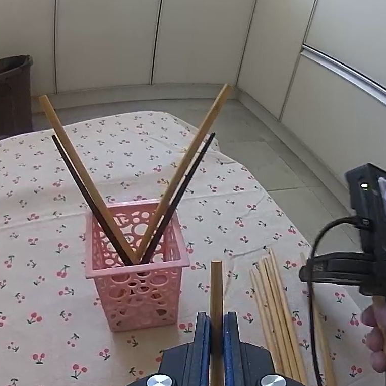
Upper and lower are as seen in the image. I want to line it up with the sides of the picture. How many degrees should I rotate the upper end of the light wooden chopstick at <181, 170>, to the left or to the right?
turn it 28° to the left
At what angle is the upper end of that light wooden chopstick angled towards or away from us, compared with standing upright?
31° away from us
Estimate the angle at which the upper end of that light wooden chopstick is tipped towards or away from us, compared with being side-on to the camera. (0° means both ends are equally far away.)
4° towards us
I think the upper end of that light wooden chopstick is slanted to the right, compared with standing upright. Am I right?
yes
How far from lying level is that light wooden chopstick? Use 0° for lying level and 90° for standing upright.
53°
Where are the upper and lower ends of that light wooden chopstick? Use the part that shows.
<229, 85> and <136, 259>
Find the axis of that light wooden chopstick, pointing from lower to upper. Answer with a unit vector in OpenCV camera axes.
x=0.47, y=-0.88, z=-0.11
